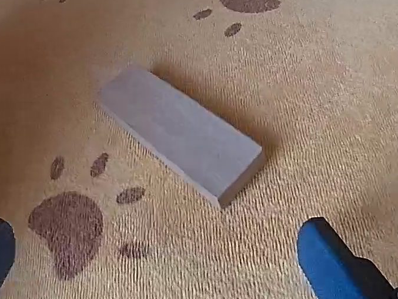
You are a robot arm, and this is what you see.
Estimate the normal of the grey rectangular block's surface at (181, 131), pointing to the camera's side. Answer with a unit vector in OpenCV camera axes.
x=-0.21, y=-0.47, z=-0.86
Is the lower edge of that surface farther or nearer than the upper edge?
nearer
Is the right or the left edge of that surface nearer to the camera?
right
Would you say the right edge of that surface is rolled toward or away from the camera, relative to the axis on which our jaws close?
toward
